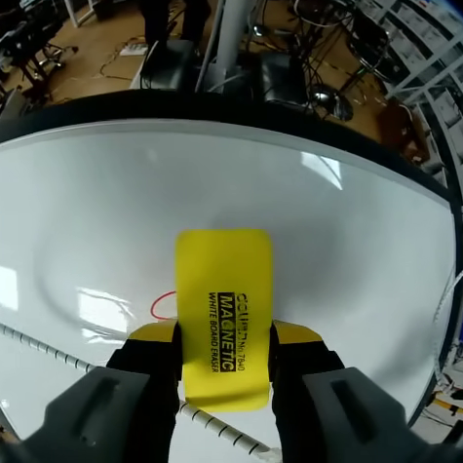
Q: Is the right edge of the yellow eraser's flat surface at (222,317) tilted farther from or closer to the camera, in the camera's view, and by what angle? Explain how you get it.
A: Normal (right, down, forward): (0.06, -0.18, -0.98)
Result: farther from the camera by 1°
